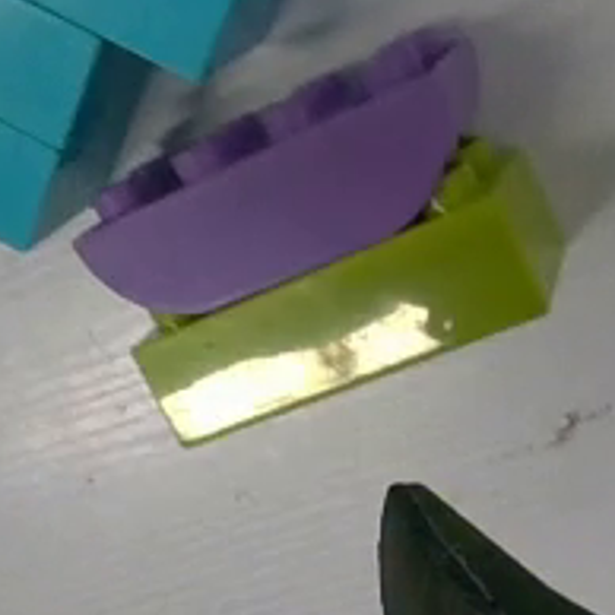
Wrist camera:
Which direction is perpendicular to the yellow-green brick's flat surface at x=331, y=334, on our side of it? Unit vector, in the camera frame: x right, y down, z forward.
(-0.24, 0.36, -0.90)

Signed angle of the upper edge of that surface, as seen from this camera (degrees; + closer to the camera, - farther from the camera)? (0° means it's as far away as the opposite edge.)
23

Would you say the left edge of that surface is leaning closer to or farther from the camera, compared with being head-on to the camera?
farther from the camera

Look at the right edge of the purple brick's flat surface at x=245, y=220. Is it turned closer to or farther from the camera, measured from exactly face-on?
closer to the camera

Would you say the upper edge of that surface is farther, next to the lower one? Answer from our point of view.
no

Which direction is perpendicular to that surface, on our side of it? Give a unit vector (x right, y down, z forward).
(-0.28, 0.33, -0.90)

